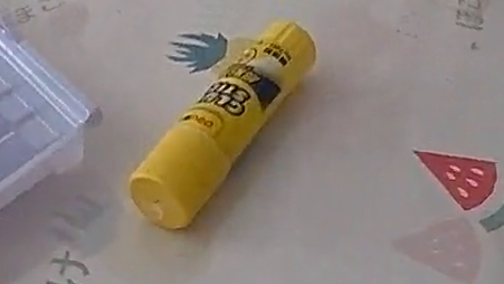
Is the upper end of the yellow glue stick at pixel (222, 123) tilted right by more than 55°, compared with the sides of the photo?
Nope.
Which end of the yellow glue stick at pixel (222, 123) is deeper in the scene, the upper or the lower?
Upper.
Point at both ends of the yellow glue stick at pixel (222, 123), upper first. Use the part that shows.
(303, 27) and (147, 222)
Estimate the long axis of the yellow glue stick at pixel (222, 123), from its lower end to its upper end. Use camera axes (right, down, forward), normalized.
(0.49, -0.66, 0.57)
